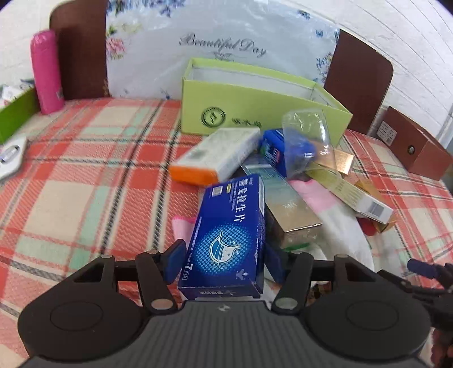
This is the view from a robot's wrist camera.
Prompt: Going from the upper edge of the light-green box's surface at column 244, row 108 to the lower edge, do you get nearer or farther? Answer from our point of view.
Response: farther

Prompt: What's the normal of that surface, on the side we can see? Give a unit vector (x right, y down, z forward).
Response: [0.07, 0.73, -0.68]

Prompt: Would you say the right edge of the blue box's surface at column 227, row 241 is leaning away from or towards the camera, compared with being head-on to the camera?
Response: towards the camera

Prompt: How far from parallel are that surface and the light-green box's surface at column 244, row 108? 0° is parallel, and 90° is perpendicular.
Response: 80°

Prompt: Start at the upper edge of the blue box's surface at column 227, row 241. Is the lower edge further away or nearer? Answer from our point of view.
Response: nearer

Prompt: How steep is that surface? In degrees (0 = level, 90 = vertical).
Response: 28°

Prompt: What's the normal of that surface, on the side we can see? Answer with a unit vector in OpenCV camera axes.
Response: [-0.29, -0.75, -0.59]

